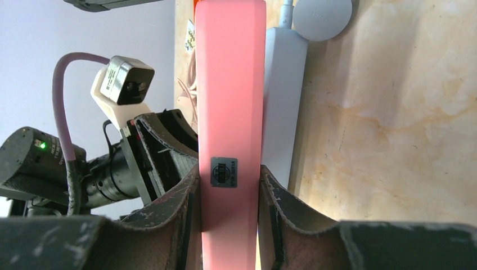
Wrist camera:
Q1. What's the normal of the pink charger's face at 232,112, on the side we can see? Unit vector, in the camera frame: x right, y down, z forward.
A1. (-0.01, 0.25, -0.97)

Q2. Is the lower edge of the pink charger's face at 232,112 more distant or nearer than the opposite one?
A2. more distant

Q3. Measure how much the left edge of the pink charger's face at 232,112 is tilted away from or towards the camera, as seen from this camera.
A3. away by 2 deg

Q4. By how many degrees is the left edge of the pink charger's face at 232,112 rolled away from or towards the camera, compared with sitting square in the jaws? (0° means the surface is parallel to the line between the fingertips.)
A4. away by 1 deg

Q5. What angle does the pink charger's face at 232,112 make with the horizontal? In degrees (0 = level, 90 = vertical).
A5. 64 deg

